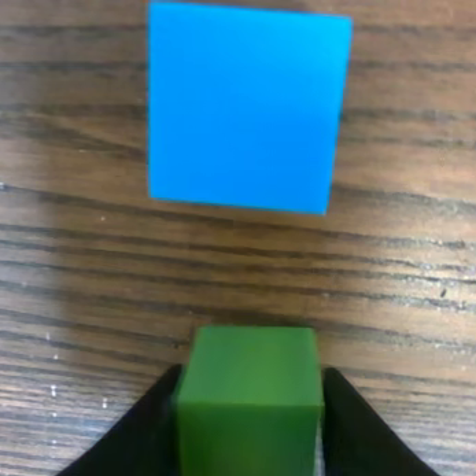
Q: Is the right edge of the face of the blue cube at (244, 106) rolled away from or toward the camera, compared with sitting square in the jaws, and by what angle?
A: 1 degree toward the camera
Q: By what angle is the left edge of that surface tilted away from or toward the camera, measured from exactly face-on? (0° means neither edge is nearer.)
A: 3 degrees away from the camera
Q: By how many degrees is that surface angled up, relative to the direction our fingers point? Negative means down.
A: 10
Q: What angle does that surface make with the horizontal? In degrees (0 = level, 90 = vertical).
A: 2 degrees
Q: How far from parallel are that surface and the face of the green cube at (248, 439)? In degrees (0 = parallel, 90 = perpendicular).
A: 1 degree
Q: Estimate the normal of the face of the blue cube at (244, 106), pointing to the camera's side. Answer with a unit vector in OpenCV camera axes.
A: x=-0.06, y=0.28, z=-0.96
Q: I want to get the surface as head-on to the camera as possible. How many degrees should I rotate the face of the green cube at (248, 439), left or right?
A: turn it 4 degrees right
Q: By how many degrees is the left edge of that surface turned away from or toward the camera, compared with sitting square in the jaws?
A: 2 degrees away from the camera
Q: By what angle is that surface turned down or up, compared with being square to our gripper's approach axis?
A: 10 degrees up
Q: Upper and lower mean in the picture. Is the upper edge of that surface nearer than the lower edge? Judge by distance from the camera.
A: yes
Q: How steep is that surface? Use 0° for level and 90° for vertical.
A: 2 degrees
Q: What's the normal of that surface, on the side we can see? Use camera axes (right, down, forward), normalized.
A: x=-0.07, y=0.29, z=-0.96
